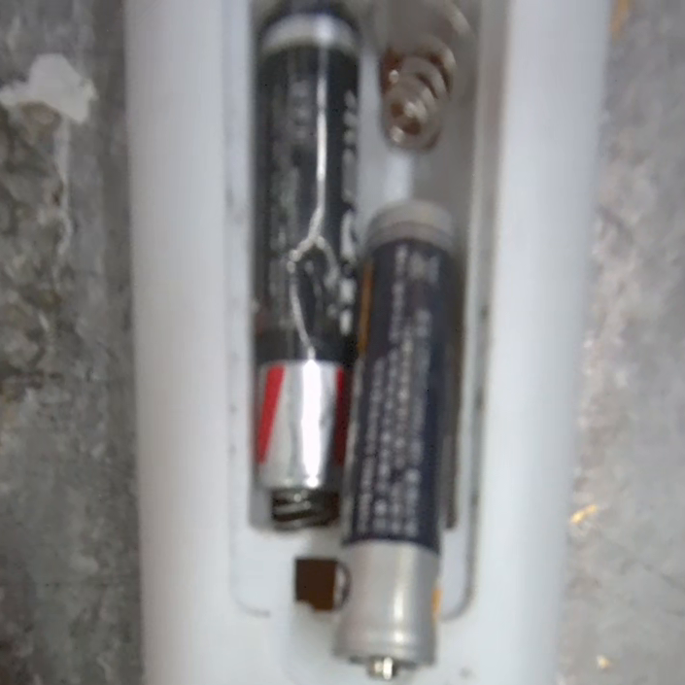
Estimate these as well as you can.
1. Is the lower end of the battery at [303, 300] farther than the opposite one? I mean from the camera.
No.
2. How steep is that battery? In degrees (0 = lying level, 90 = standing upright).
7 degrees.
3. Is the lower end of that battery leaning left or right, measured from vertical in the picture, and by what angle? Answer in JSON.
{"direction": "left", "degrees": 2}
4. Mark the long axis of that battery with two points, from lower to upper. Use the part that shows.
[294, 528] and [314, 1]
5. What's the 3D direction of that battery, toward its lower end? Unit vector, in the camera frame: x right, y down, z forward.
(-0.04, 0.95, -0.31)
